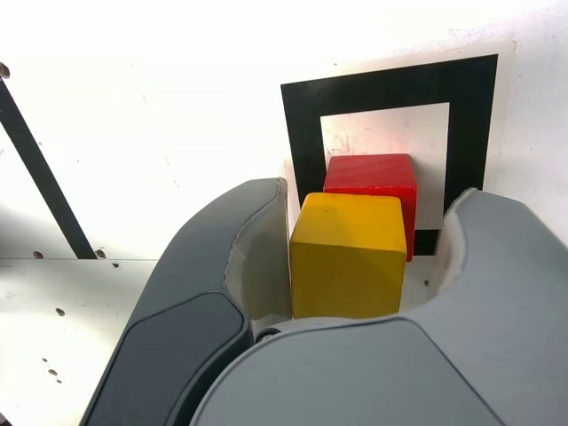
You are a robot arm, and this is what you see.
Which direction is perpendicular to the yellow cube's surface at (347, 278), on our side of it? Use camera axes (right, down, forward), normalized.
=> [-0.24, 0.37, -0.90]
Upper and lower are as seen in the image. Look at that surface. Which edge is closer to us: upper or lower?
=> upper
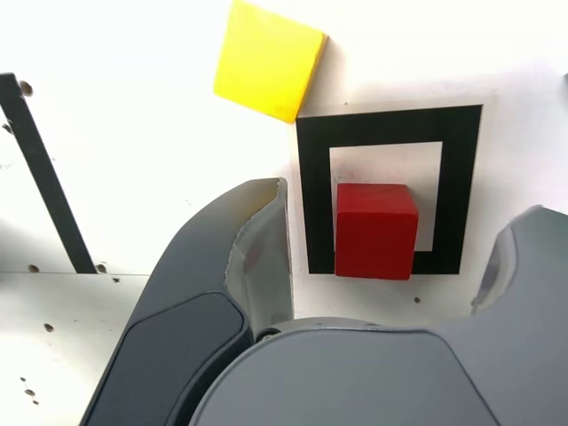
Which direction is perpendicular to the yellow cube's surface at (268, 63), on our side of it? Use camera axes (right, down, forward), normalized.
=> [-0.14, 0.44, -0.89]
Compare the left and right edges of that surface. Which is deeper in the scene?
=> left
